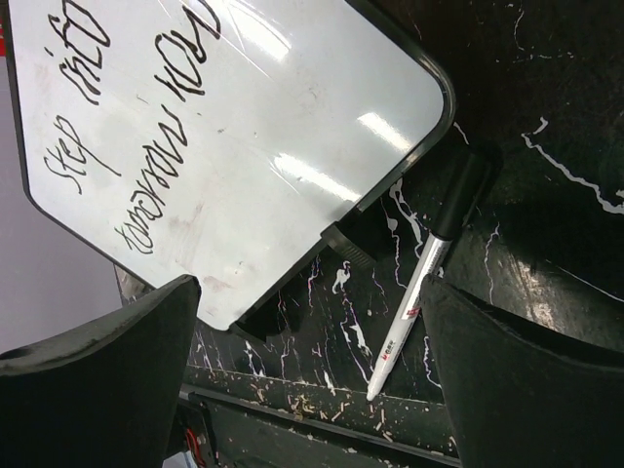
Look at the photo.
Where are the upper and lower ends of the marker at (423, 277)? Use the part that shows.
(478, 154) and (367, 399)
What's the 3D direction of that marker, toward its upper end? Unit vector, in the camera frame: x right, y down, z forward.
[0.22, -0.85, -0.48]
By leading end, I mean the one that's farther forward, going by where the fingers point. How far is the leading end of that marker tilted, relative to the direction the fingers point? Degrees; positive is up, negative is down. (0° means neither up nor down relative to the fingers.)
70
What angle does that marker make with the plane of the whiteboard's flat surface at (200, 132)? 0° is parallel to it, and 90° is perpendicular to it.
17°
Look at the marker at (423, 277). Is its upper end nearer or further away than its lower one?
Nearer
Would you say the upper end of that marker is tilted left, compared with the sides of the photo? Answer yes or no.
No
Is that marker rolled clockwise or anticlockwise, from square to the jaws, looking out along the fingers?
Clockwise
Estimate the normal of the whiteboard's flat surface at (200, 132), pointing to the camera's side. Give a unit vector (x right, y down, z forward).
[-0.37, 0.64, -0.68]
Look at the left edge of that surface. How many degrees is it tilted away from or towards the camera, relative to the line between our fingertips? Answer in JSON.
{"direction": "away", "degrees": 22}
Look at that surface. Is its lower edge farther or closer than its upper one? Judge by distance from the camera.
Farther
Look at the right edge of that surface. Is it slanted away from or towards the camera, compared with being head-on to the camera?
Towards
